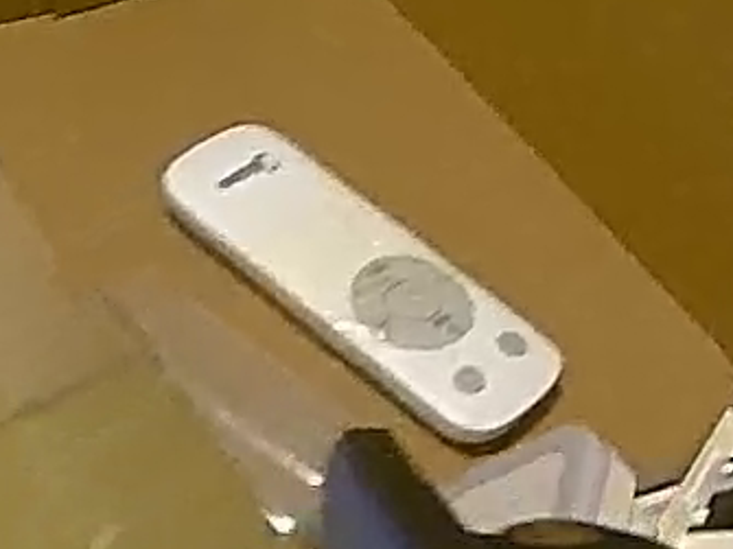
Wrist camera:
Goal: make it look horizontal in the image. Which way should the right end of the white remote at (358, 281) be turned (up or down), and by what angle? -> turn it 40° up
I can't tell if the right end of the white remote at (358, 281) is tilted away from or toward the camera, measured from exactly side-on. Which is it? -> toward the camera
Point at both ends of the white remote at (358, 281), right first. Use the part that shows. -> (527, 423) and (188, 139)
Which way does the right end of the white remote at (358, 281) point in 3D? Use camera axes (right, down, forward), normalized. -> [0.71, 0.59, -0.38]
